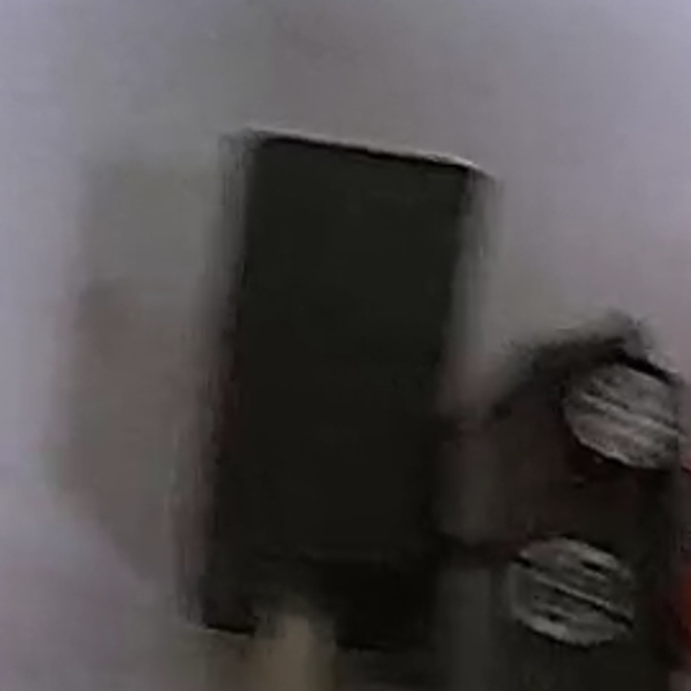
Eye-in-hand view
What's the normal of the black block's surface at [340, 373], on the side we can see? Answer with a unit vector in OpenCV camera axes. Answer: [0.06, -0.34, -0.94]
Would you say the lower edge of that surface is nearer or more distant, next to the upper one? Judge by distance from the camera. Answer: Nearer.
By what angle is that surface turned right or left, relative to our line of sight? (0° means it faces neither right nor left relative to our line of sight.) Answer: Right by 3 deg.
